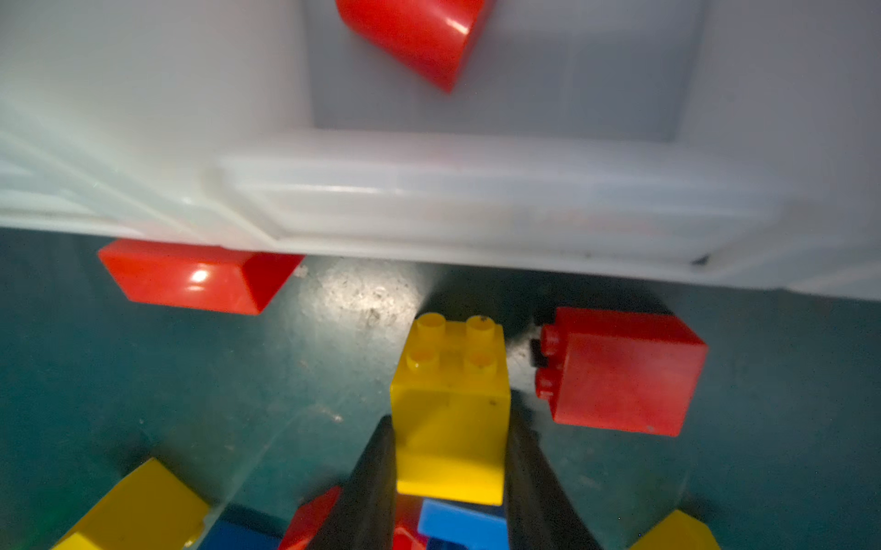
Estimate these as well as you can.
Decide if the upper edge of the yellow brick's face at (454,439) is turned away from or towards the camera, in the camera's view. towards
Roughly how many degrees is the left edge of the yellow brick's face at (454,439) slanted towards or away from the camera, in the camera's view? away by 3 degrees
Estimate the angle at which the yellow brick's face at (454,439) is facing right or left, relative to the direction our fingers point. left by 4 degrees
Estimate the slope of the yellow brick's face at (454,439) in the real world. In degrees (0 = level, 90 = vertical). 4 degrees
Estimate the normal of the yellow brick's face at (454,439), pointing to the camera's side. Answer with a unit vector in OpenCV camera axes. (-0.07, 0.33, -0.94)
